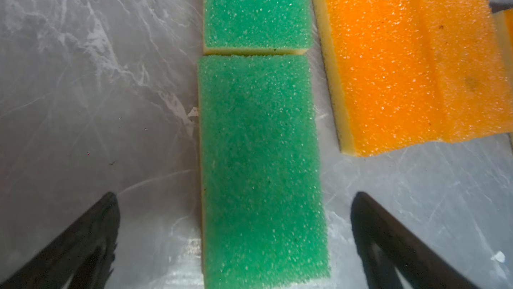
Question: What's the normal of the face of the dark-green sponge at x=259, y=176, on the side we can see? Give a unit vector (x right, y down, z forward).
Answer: [0.29, 0.12, -0.95]

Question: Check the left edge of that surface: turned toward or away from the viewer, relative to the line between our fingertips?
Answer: Toward

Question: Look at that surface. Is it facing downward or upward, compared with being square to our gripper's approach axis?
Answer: Up

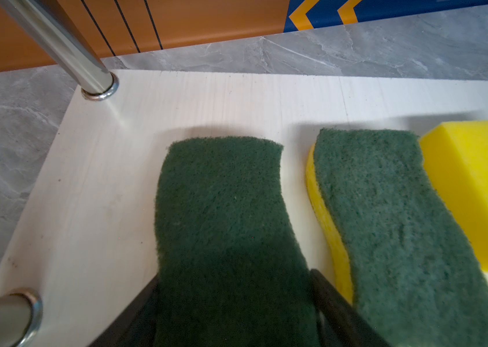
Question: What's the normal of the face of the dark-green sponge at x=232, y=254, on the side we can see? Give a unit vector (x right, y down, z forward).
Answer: [0.07, -0.43, -0.90]

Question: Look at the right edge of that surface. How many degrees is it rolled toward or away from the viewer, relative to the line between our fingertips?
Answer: Away by 2°

